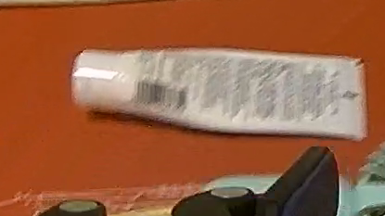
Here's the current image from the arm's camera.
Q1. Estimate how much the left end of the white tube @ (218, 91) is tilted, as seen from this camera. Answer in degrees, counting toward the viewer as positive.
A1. 0

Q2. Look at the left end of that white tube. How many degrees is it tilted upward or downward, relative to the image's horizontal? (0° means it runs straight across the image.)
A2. up by 4°

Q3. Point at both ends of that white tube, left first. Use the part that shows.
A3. (71, 78) and (366, 100)

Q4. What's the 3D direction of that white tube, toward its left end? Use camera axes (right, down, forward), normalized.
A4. [-1.00, -0.06, 0.03]

